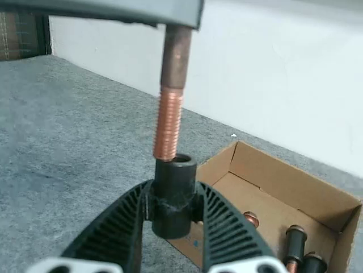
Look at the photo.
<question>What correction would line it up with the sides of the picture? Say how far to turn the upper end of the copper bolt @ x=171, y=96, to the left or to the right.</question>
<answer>turn it 6° left</answer>
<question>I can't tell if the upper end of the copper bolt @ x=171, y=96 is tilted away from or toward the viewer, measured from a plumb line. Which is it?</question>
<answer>away</answer>
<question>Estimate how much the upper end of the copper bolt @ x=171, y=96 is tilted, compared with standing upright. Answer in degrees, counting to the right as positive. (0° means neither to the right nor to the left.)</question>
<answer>-1</answer>
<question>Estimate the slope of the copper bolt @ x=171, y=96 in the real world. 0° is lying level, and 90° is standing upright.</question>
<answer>81°</answer>
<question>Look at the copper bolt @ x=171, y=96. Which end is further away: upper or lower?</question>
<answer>lower</answer>
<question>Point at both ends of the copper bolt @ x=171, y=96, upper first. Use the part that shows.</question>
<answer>x=179, y=26 and x=165, y=161</answer>
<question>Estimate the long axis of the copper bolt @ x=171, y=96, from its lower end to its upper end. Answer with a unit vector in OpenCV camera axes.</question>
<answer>(0.12, -0.93, -0.35)</answer>
